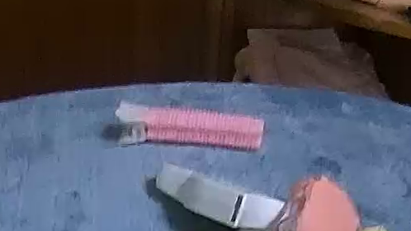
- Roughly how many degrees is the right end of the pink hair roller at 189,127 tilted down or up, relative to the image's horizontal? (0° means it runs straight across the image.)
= down by 6 deg
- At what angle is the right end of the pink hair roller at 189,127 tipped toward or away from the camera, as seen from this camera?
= toward by 4 deg
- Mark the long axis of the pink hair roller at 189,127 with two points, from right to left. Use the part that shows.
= 263,137 and 115,122
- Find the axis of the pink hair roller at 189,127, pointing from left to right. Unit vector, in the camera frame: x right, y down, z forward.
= x=0.99, y=0.12, z=-0.04
